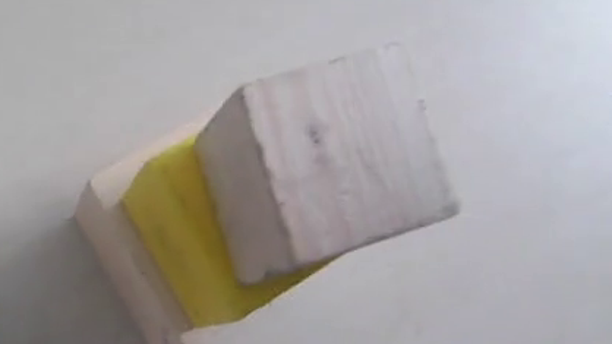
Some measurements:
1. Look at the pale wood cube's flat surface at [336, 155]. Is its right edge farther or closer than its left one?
Farther.
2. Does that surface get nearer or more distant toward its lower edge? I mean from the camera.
Nearer.
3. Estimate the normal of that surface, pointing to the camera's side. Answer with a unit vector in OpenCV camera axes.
x=0.35, y=-0.23, z=-0.91
